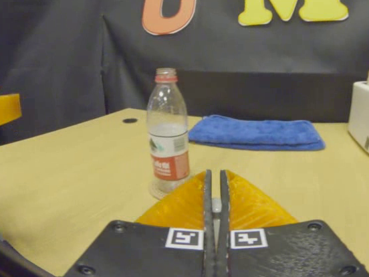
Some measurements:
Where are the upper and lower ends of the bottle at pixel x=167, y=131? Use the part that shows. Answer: x=164, y=68 and x=173, y=194
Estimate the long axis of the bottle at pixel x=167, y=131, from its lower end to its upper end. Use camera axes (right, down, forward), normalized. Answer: [-0.04, -0.96, -0.27]
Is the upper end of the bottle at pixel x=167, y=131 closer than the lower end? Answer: yes
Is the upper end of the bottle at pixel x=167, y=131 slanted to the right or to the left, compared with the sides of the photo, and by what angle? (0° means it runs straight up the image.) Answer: 4° left
